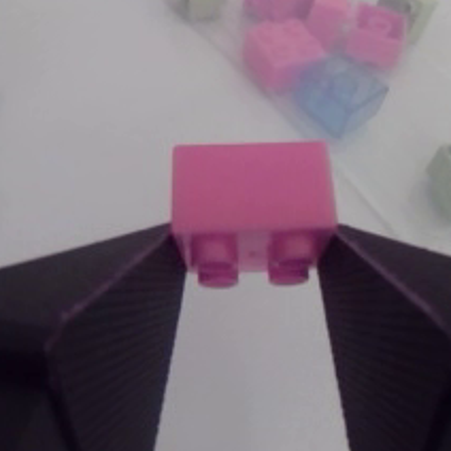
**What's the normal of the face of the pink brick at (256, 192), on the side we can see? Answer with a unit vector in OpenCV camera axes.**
(-0.02, -0.28, -0.96)

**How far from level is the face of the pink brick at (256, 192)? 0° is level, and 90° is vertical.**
16°

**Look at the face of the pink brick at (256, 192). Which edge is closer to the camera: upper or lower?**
lower

